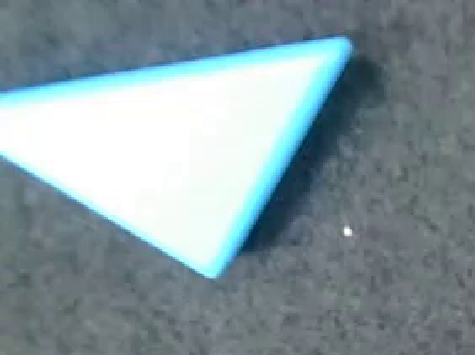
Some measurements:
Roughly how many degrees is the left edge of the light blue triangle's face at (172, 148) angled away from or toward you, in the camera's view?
24 degrees away
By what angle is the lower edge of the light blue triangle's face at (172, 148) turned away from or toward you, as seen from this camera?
8 degrees away
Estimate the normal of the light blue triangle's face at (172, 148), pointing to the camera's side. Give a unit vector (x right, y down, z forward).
[-0.35, 0.15, -0.92]
